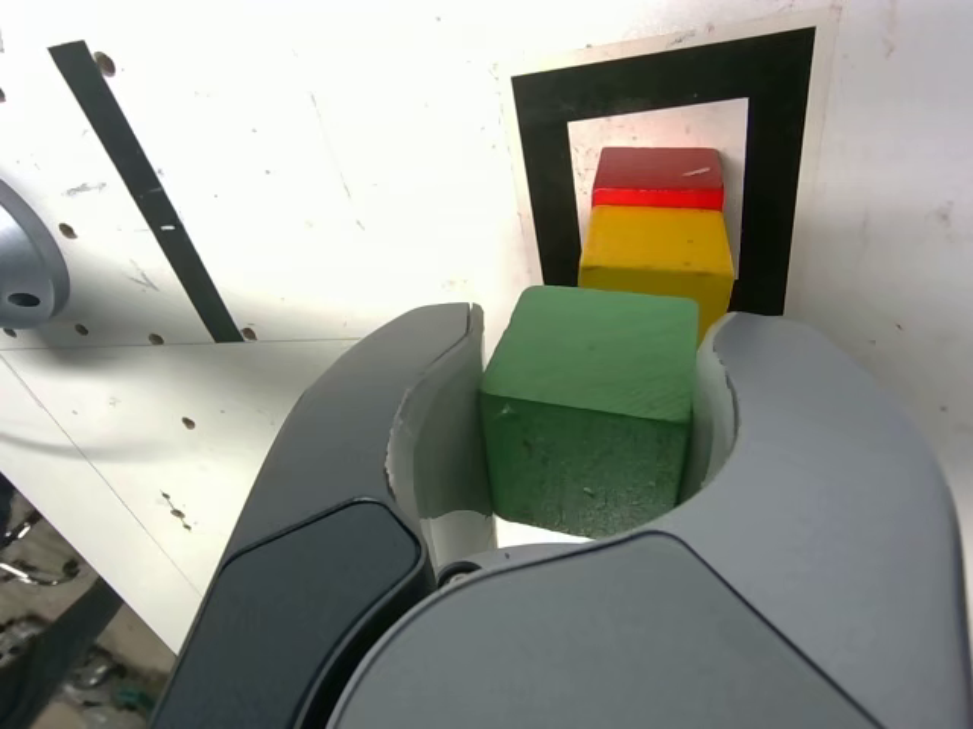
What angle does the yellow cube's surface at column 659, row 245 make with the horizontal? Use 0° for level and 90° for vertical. 88°
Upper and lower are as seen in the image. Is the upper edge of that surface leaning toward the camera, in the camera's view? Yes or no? no
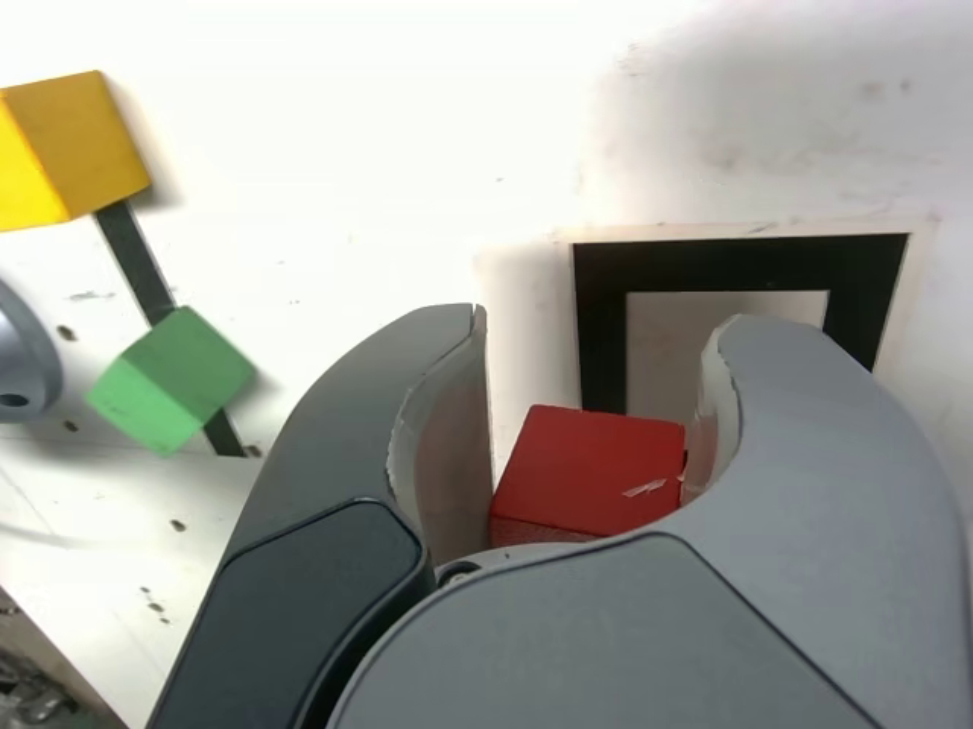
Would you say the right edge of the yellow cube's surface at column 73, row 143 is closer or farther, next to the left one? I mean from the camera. farther
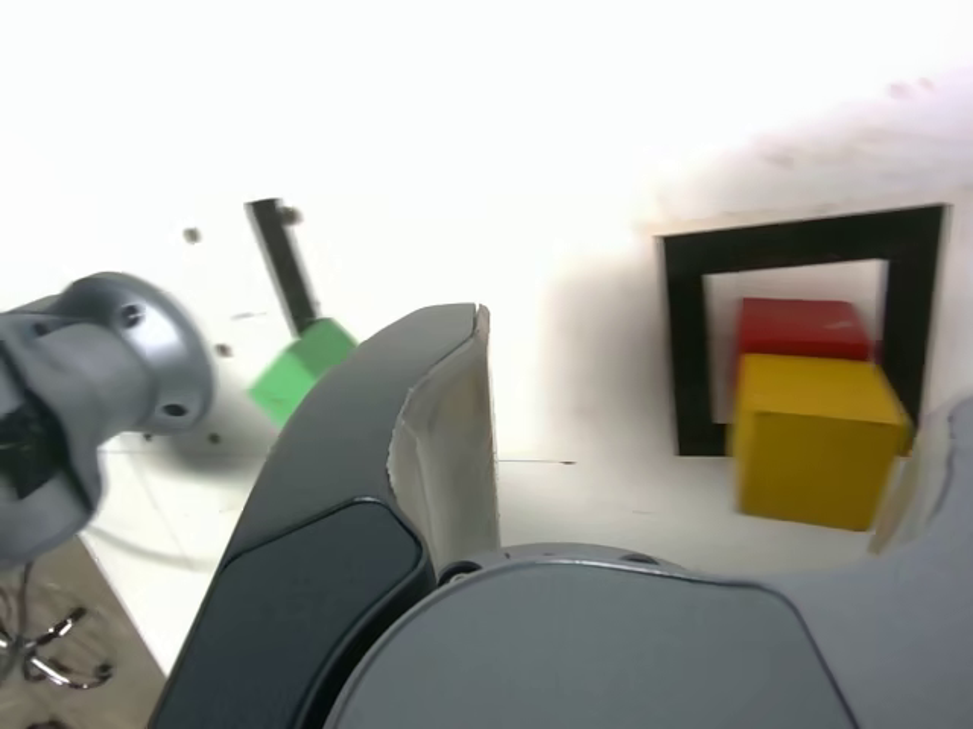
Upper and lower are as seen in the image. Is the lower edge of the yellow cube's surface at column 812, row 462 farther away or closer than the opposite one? farther away
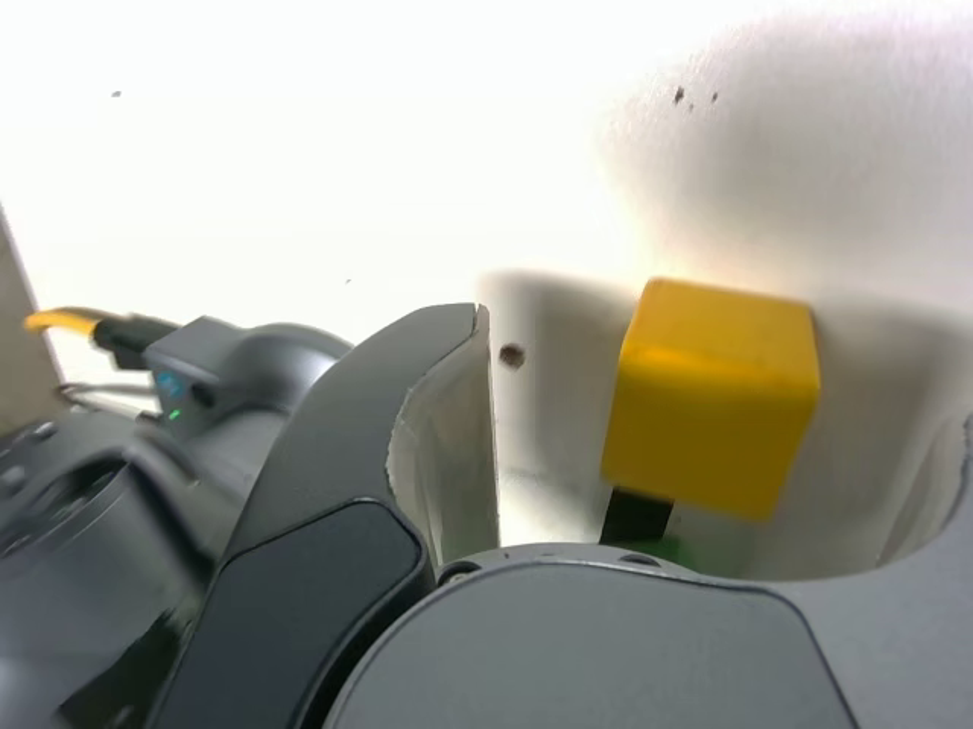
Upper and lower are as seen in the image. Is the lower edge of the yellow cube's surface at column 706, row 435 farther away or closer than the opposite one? farther away
